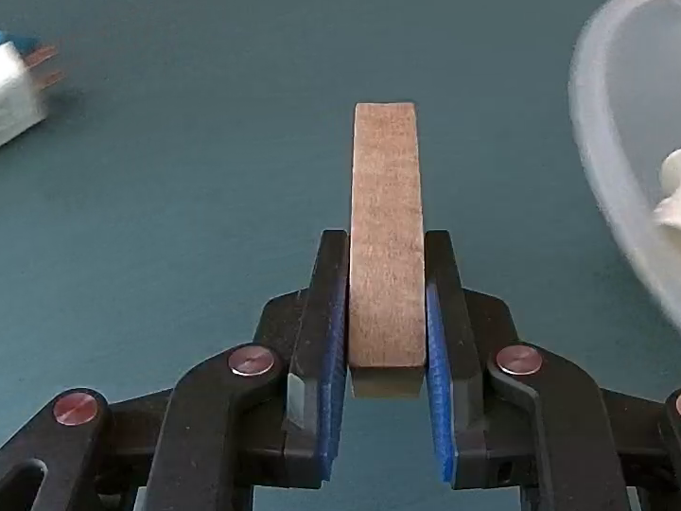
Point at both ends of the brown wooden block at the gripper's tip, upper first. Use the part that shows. (390, 103) and (385, 395)
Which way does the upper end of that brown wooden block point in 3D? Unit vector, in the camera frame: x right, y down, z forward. x=0.05, y=-0.93, z=0.36
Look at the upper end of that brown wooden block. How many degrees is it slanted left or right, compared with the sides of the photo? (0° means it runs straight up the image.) right by 1°
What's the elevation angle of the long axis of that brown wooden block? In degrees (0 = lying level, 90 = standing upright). 7°
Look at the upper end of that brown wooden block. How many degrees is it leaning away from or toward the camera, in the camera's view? away by 24°
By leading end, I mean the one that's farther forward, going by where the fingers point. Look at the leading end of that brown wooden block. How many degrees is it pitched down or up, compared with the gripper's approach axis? up by 38°
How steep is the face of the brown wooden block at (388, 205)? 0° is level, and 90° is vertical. 11°
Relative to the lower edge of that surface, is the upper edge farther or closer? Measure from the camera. farther
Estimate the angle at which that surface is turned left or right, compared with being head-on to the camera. left by 4°
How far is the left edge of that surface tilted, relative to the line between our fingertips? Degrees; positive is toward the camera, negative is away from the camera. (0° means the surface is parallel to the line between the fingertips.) -4
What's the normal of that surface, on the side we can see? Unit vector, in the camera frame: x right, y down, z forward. x=-0.13, y=-0.40, z=-0.91
